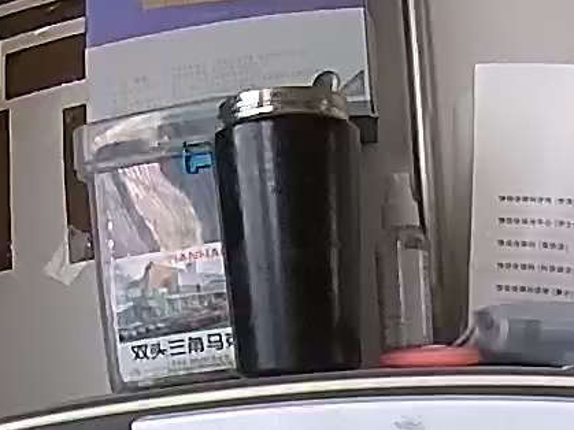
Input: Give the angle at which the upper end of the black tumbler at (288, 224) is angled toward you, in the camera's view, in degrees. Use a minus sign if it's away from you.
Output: -8
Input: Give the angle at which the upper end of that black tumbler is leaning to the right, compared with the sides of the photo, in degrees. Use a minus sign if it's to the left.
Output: -5
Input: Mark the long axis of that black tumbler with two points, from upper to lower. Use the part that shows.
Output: (276, 78) and (301, 373)
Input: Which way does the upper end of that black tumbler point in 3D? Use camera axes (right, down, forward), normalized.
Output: [-0.09, -0.98, 0.15]
